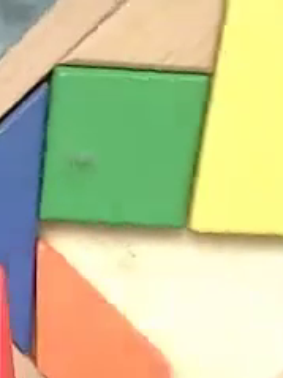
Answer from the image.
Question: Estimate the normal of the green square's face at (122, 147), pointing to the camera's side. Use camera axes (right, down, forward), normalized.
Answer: [0.14, 0.16, -0.98]

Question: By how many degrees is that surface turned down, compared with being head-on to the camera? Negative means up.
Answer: 6

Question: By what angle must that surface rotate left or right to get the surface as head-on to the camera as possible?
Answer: Turn it left by 7°.

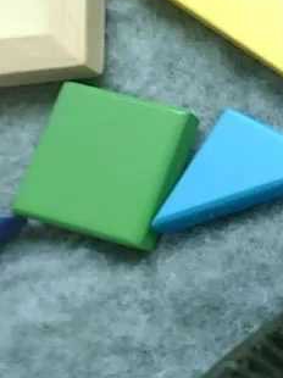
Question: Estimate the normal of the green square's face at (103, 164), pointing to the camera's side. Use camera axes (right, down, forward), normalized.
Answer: [-0.45, -0.18, -0.88]

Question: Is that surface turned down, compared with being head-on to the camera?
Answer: No.

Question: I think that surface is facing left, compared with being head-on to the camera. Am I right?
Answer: Yes.

